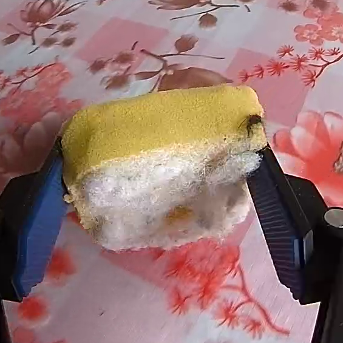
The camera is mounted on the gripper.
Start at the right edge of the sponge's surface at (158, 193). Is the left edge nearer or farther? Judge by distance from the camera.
Nearer

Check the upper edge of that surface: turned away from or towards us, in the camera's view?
Towards us

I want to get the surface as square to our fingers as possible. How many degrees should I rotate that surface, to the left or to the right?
Turn it to the left by 7 degrees

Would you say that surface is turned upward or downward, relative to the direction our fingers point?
Downward

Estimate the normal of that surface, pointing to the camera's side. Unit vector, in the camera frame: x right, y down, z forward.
(0.14, 0.75, -0.65)

